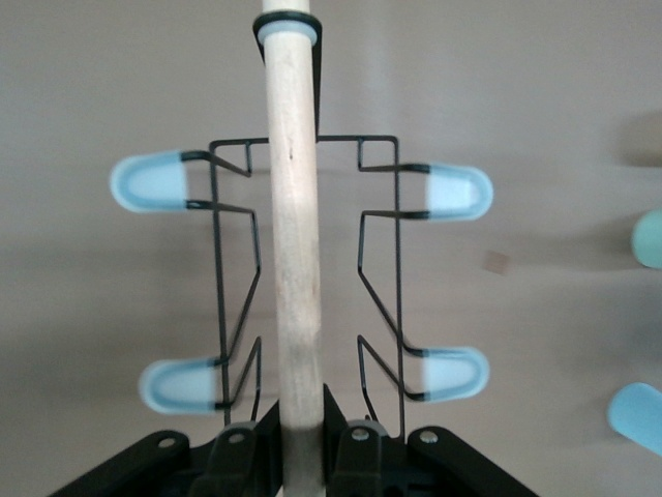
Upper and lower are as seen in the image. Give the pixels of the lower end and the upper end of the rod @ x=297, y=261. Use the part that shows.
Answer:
x=306, y=496 and x=288, y=31
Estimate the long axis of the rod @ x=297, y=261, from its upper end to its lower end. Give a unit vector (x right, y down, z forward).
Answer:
x=0.03, y=1.00, z=0.05
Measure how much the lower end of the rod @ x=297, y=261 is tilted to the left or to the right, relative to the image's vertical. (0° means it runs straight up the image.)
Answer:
Right by 2°
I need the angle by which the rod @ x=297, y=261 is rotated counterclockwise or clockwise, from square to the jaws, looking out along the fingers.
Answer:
CCW by 1°
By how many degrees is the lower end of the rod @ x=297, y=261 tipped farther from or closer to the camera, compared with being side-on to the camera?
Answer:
Farther by 7°
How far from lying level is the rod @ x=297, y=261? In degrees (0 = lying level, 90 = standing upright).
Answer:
6°
